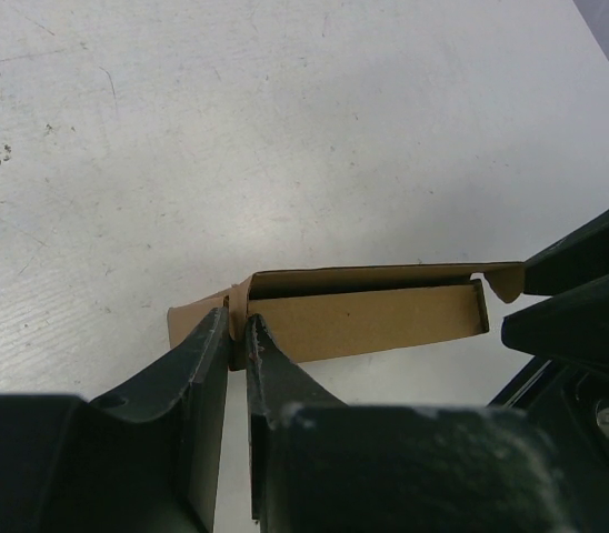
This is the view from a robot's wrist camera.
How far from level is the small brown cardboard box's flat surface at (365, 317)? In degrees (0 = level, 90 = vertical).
12°
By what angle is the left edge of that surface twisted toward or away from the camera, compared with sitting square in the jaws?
toward the camera by 24°
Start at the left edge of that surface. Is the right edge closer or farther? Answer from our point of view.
farther
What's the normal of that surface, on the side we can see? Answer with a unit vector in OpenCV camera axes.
(0.51, -0.04, -0.86)
